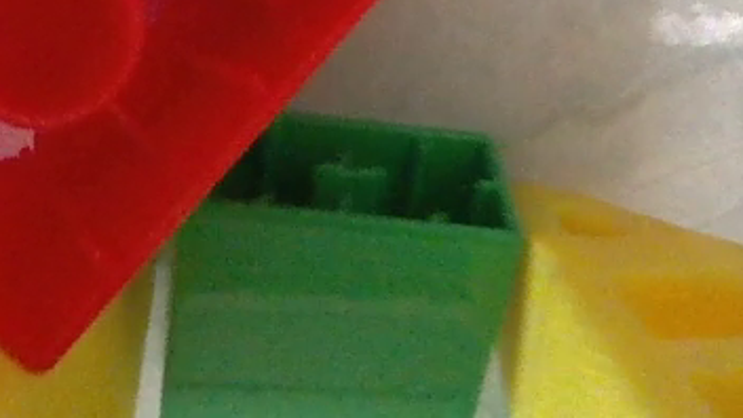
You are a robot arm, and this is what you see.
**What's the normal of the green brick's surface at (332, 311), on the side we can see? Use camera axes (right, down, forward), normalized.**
[0.14, 0.62, -0.77]

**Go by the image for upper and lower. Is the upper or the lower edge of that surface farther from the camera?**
lower

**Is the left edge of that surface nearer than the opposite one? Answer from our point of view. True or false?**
true

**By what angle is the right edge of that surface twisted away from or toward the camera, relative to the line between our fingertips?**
away by 5 deg

